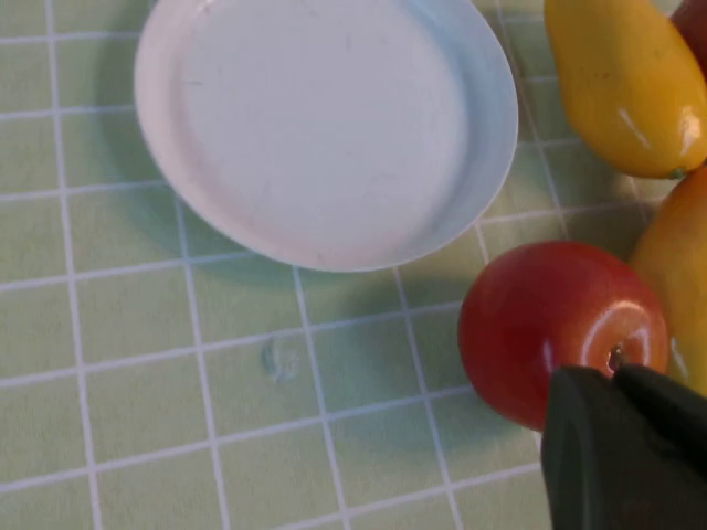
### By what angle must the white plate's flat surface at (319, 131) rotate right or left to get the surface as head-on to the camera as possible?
Turn it left by 10°.

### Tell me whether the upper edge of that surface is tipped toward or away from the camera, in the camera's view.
Away from the camera.

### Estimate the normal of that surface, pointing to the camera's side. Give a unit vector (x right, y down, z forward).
[0.19, -0.34, -0.92]

